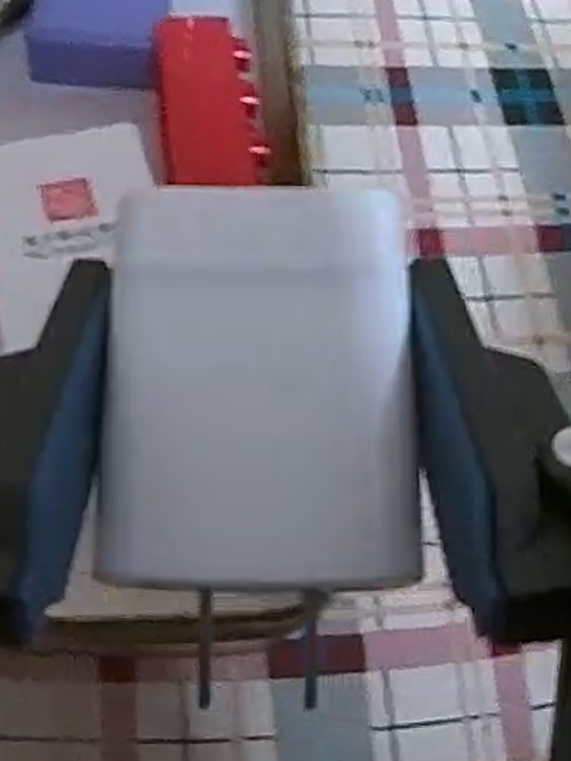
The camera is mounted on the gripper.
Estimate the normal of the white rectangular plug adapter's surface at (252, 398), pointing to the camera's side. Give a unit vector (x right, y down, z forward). [0.04, -0.25, -0.97]
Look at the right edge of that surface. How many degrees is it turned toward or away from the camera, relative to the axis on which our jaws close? 0°
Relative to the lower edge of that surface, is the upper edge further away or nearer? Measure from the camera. Further away
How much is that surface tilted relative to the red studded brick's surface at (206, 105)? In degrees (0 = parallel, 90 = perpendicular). 9°
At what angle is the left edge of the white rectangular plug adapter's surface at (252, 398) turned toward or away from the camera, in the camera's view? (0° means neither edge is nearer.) 0°
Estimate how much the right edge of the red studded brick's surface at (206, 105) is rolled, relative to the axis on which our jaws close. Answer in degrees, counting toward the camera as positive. -4
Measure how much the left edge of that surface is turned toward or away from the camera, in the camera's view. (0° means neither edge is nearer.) 3° toward
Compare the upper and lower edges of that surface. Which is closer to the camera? Lower
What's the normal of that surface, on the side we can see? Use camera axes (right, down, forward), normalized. [0.11, -0.39, -0.91]
